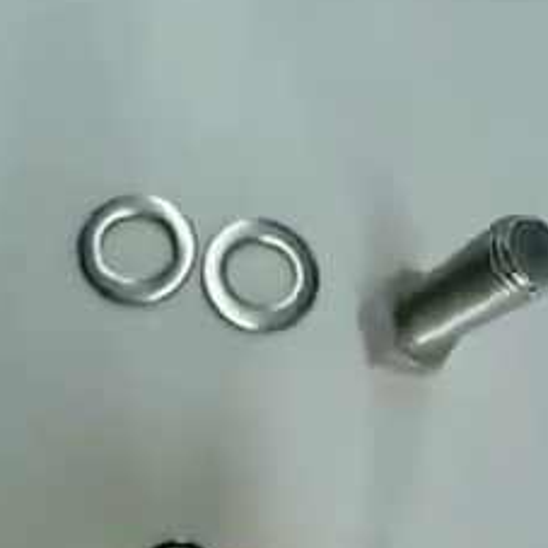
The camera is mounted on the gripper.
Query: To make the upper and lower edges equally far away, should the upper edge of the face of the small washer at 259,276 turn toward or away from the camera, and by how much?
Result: Turn it 20 degrees toward the camera
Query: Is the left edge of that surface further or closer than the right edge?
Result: Closer
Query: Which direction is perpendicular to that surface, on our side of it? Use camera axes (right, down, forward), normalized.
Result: x=0.22, y=-0.34, z=-0.92
